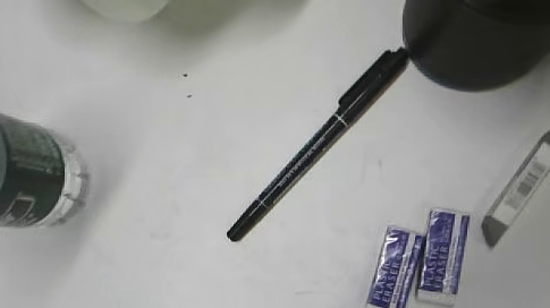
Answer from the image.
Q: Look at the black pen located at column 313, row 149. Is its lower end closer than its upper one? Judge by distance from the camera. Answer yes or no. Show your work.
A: Ends: lower column 231, row 240; upper column 404, row 49
Axis, upper to lower (right, down, forward): x=-0.67, y=0.73, z=-0.09
Result: yes
